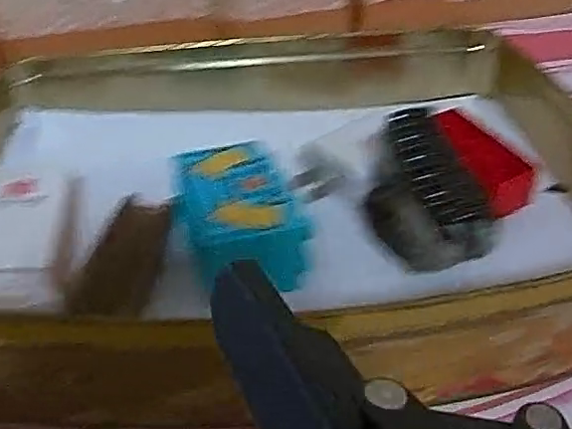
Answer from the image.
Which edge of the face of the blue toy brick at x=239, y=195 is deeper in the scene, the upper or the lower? The upper edge
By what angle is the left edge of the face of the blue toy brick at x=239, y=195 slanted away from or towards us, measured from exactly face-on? Towards us by 1 deg
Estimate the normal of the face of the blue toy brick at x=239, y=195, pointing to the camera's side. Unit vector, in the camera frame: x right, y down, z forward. (0.06, -0.80, -0.60)
